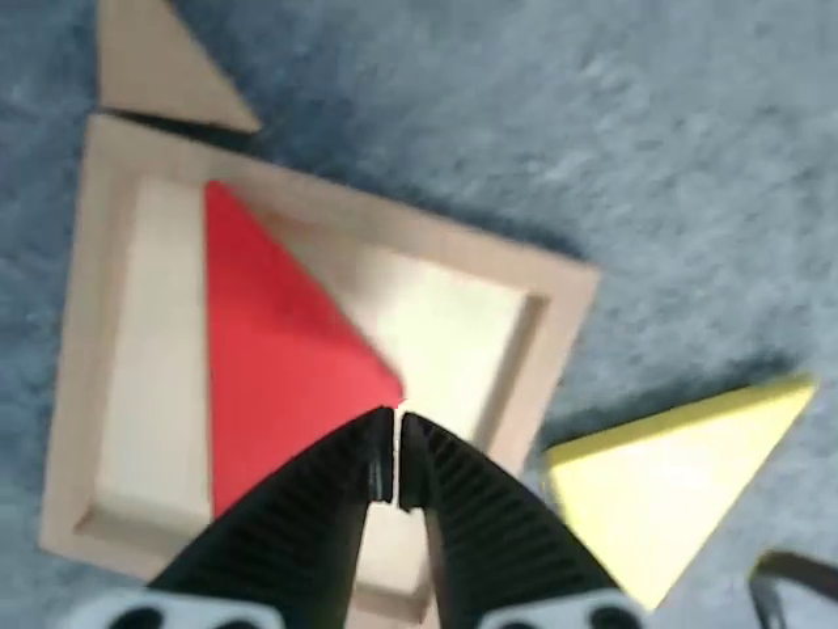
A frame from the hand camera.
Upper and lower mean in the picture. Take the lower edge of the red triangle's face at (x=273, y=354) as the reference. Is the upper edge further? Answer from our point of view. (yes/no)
no

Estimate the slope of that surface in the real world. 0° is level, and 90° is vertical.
2°

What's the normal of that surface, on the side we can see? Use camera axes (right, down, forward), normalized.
[-0.05, 0.33, -0.94]

